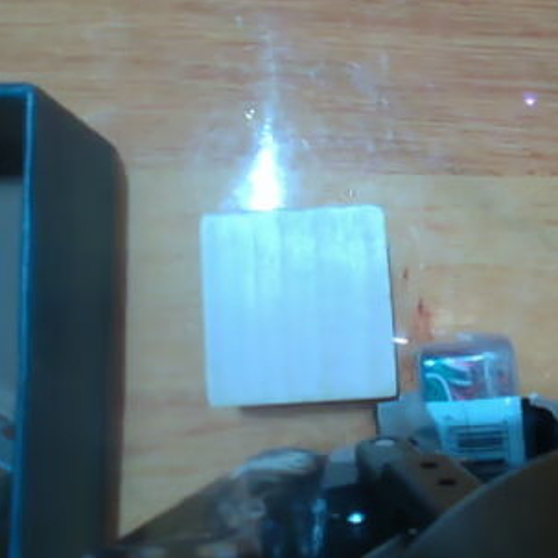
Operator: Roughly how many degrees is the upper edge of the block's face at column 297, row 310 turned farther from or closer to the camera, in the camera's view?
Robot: 1° farther from the camera.
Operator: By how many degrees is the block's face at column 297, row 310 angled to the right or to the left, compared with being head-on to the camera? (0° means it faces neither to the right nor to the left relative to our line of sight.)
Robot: 3° to the left.
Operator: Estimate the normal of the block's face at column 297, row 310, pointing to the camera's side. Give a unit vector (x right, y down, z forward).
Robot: x=-0.07, y=-0.06, z=-1.00
